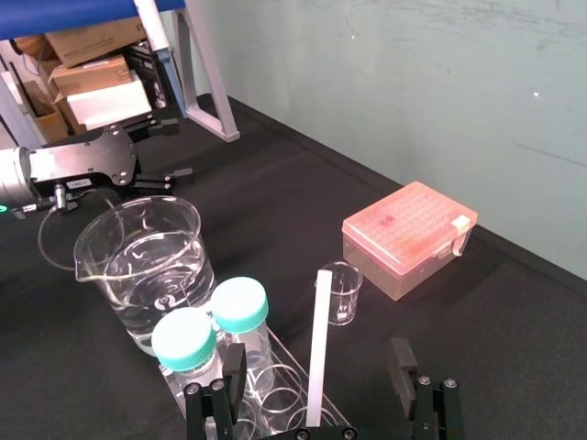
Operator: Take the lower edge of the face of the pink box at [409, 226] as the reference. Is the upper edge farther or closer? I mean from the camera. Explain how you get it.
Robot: Normal (right, down, forward): x=-0.05, y=-0.75, z=-0.66
Result: Farther.
